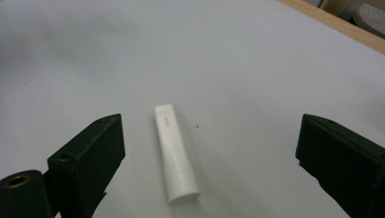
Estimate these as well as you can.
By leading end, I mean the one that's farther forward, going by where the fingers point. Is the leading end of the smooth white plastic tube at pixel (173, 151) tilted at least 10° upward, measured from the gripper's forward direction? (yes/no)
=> yes
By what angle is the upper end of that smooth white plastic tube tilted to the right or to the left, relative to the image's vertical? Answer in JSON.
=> {"direction": "left", "degrees": 13}
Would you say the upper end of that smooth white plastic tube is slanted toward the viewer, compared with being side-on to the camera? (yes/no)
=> no
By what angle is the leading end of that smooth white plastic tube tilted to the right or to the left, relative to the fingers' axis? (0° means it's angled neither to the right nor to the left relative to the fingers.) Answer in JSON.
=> {"direction": "left", "degrees": 18}
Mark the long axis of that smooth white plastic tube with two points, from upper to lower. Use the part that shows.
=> (163, 105) and (184, 202)
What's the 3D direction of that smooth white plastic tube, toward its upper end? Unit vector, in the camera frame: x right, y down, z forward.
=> (-0.26, -0.75, 0.61)
